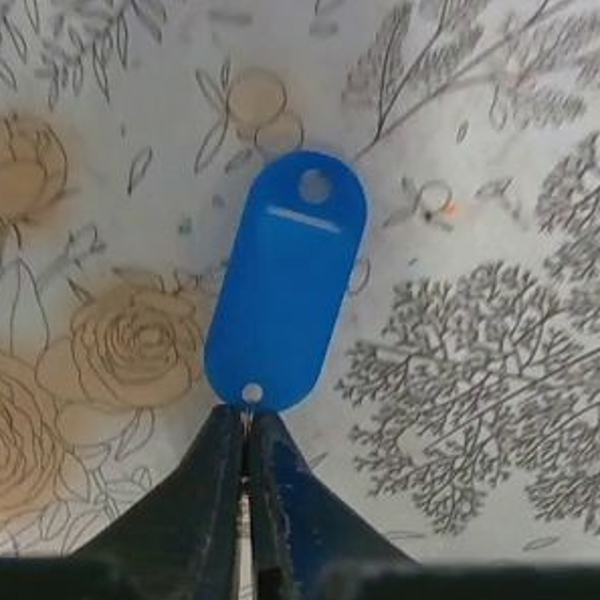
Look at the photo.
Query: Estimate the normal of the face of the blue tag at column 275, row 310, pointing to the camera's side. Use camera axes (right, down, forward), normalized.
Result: [0.09, 0.30, -0.95]
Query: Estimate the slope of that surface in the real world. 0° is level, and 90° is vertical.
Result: 2 degrees.
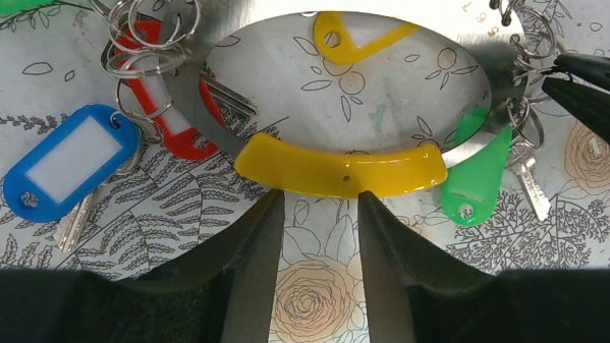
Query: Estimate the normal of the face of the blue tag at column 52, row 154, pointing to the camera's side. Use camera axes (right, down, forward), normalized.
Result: [0.17, 0.29, -0.94]
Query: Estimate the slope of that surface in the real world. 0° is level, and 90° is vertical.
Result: 2 degrees.
